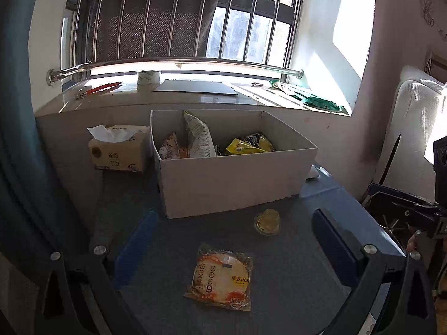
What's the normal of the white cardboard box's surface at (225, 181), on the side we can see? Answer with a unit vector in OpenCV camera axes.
[0.32, 0.60, -0.73]
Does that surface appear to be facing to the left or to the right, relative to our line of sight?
right
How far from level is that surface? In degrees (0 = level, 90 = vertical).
88 deg
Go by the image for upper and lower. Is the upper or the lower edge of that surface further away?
lower
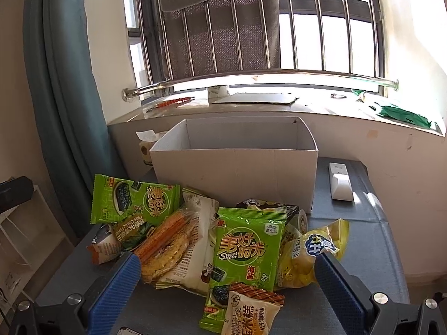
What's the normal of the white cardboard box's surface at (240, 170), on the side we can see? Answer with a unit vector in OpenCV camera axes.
[-0.24, 0.50, -0.83]
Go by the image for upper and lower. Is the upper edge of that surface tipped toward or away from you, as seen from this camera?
toward
